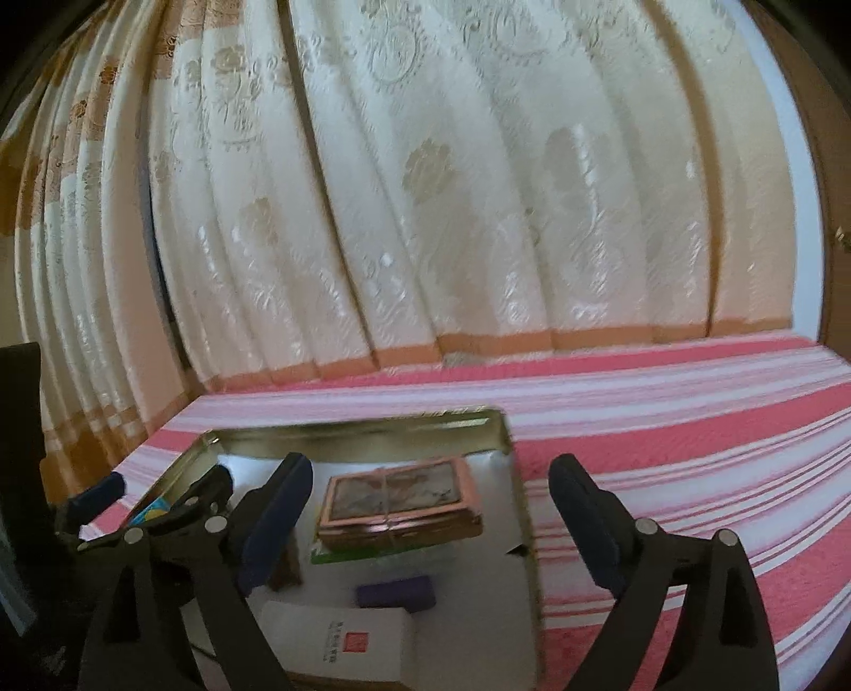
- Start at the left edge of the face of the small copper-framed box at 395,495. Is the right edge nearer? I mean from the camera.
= Yes
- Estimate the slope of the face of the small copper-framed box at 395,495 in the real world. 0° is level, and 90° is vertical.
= 1 degree
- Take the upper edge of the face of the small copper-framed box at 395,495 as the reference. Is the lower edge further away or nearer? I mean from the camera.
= Nearer
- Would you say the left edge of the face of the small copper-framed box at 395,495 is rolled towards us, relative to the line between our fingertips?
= No
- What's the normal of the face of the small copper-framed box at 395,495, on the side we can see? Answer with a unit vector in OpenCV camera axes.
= x=-0.18, y=-0.93, z=-0.30
